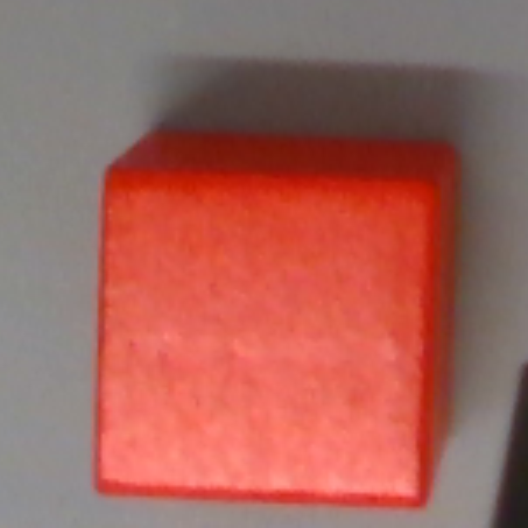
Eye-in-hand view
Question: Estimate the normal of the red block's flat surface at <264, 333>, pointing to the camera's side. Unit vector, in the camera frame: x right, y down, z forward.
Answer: x=-0.21, y=0.24, z=-0.95

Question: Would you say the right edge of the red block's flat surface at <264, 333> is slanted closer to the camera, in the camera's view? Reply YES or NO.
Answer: YES

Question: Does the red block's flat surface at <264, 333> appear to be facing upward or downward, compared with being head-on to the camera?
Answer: down

